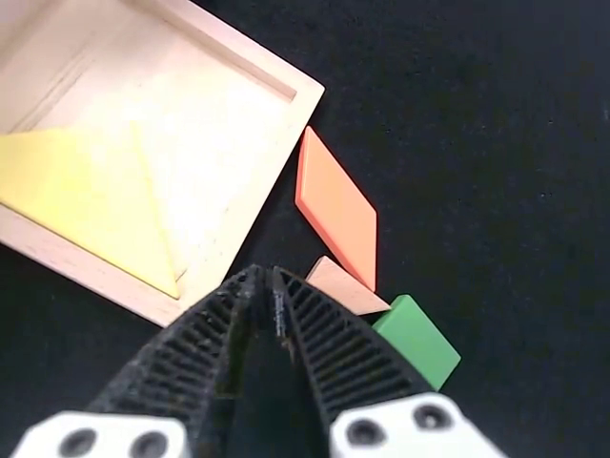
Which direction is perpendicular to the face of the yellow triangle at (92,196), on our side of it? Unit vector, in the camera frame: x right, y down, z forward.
(0.33, -0.27, -0.90)

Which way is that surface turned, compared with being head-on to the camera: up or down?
Up.

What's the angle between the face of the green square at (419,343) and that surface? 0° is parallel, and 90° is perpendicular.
1 degree.

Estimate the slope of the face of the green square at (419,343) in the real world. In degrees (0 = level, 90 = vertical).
0 degrees.

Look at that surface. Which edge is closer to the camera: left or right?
Left.

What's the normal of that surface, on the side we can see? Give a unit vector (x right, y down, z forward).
(0.33, -0.25, -0.91)

